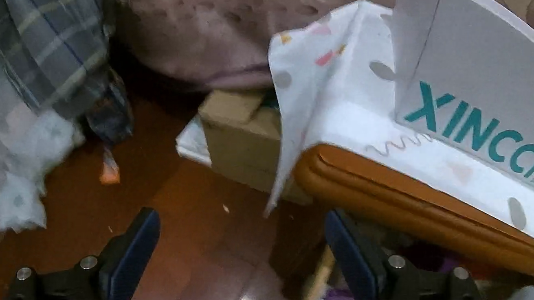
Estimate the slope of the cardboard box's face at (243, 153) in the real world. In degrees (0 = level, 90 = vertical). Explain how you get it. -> Normal (right, down, forward): x=-0.39, y=0.71, z=-0.58
Up: x=0.03, y=-0.62, z=-0.79
Result: 90°
